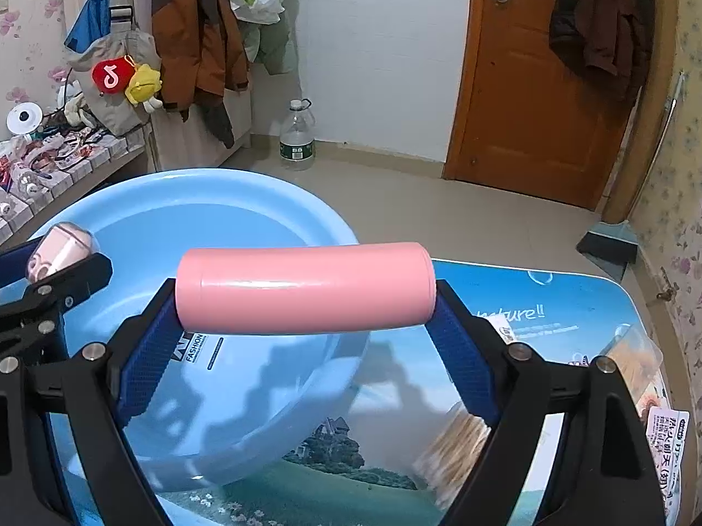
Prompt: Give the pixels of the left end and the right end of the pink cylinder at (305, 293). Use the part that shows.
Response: (175, 291) and (435, 284)

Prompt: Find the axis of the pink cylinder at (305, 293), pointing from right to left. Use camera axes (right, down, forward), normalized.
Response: (-0.99, 0.04, -0.14)

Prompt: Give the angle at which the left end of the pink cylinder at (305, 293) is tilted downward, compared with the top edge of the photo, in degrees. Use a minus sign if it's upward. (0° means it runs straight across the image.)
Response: 2

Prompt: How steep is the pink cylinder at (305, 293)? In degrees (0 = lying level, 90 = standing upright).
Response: 3°

